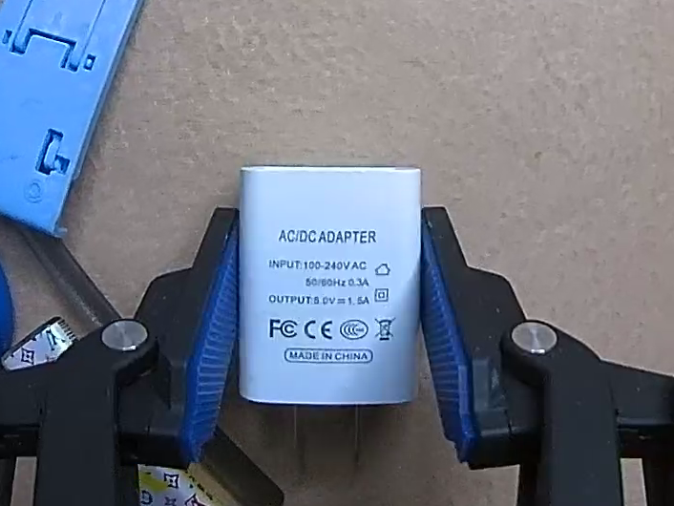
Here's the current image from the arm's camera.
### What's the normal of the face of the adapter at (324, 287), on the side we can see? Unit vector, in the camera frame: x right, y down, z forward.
(0.00, 0.12, -0.99)

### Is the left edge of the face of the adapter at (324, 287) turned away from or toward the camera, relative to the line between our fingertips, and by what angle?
away by 1°

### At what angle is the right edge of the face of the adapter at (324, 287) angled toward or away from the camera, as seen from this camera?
toward by 1°

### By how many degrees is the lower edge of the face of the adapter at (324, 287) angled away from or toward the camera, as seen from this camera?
away by 10°

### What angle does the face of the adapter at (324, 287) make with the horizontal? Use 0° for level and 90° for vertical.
1°

